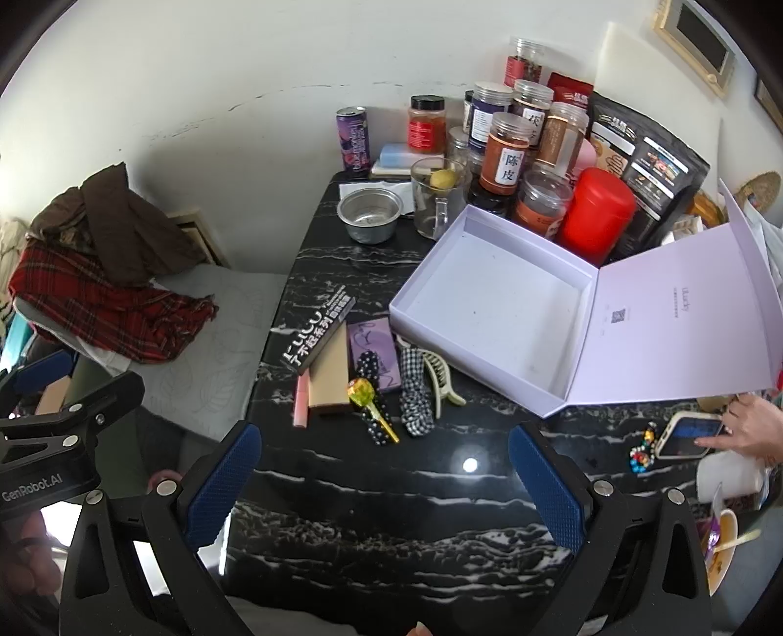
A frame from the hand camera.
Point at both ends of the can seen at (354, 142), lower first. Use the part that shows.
(361, 178) and (347, 107)
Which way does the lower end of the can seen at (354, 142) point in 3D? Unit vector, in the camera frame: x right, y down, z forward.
[0.08, 0.54, 0.84]
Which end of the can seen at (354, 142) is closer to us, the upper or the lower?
Upper
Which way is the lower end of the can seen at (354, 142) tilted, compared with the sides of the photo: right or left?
Right
